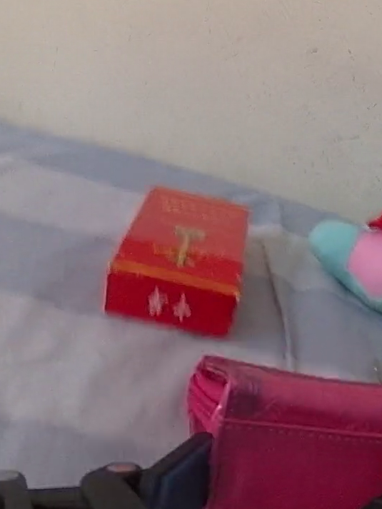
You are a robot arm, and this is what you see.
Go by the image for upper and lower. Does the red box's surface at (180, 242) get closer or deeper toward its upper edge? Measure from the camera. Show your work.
Normal (right, down, forward): [0.17, -0.85, -0.50]
Result: Deeper.
